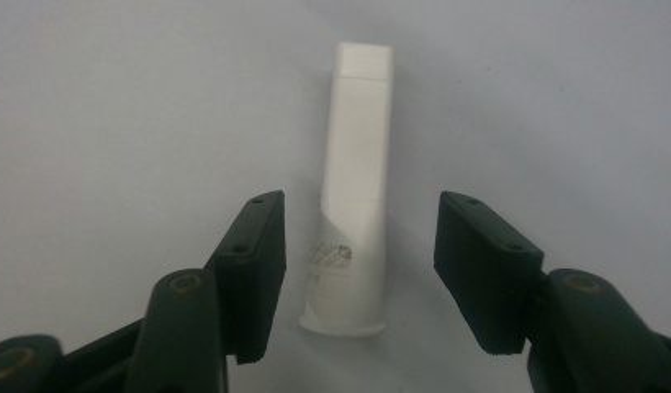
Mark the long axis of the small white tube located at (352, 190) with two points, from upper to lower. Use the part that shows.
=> (362, 44) and (342, 335)
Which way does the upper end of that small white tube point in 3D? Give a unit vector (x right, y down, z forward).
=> (0.08, -0.99, 0.13)
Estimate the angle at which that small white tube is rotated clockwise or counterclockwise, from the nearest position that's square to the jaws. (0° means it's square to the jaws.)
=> 5° clockwise
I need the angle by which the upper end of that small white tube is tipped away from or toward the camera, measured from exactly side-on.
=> 10° away
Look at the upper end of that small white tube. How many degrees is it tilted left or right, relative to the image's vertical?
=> 4° right
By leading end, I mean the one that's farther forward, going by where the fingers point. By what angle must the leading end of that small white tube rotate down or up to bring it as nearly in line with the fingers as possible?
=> turn it 65° down
